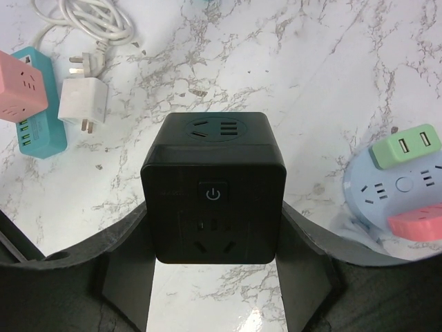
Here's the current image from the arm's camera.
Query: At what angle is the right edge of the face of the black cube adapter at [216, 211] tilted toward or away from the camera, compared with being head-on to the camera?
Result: 1 degree toward.
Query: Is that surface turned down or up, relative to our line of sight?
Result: Down.
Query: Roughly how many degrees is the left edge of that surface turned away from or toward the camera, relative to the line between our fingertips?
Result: 1 degree away.
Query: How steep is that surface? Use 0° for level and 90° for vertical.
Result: 41 degrees.
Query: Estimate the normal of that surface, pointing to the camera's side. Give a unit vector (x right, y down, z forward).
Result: x=0.00, y=0.50, z=-0.86
